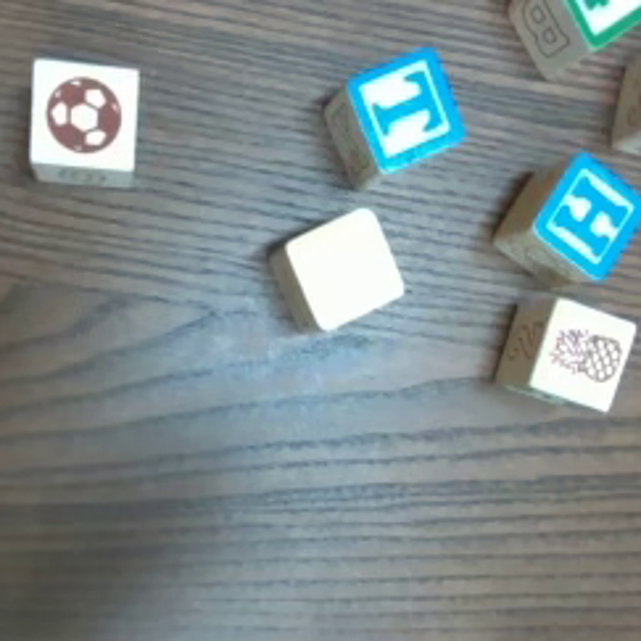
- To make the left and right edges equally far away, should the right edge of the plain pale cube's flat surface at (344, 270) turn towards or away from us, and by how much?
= Turn it 14 degrees towards us
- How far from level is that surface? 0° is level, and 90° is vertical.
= 1 degree
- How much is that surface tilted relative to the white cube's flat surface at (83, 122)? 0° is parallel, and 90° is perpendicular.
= 1 degree
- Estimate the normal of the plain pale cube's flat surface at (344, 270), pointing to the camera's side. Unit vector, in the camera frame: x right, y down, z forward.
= (0.22, -0.03, -0.98)
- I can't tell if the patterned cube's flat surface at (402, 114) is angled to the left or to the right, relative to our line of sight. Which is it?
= To the right
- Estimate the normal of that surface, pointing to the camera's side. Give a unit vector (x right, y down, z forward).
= (0.22, -0.03, -0.98)
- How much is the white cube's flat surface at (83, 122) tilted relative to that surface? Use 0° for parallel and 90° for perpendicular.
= 1 degree
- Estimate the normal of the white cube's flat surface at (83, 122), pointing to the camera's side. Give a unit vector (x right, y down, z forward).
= (0.22, -0.04, -0.98)
